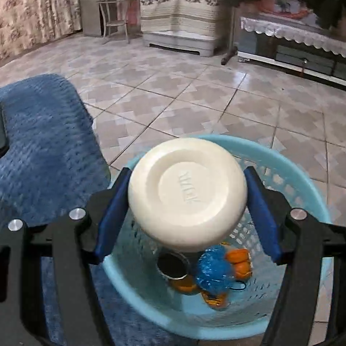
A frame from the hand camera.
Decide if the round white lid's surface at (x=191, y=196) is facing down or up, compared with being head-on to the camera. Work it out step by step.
Normal (right, down, forward): [-0.07, -0.41, -0.91]
Result: Up.
